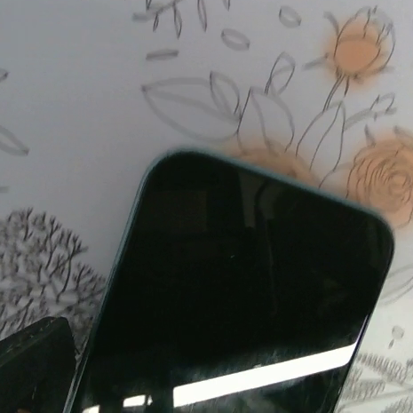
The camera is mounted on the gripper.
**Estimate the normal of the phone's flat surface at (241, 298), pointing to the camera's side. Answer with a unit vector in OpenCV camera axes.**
[0.07, 0.17, -0.98]

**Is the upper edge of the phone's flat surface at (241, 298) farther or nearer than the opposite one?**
nearer

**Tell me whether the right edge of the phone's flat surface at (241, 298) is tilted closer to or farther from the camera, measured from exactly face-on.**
farther from the camera

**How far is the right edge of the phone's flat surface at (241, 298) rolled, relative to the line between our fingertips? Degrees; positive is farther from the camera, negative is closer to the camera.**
11

